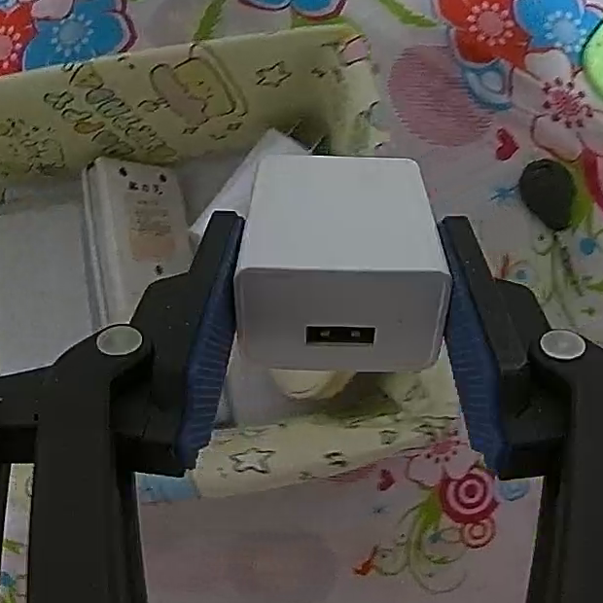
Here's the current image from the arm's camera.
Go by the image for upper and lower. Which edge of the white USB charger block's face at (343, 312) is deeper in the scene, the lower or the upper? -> The lower edge.
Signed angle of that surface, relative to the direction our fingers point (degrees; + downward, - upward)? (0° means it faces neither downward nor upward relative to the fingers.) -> 0
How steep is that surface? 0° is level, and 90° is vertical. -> 45 degrees.
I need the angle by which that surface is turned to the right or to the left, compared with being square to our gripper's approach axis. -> 0 degrees.
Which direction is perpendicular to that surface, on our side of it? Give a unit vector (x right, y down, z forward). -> [-0.03, 0.61, -0.79]
